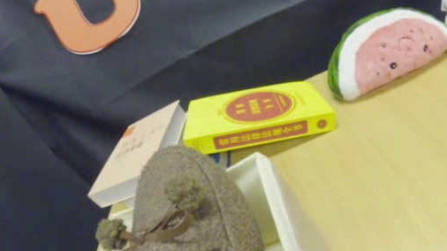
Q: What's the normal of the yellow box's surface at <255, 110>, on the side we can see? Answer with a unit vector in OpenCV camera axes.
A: x=-0.21, y=-0.82, z=-0.53
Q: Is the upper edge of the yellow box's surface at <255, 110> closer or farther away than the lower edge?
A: farther away
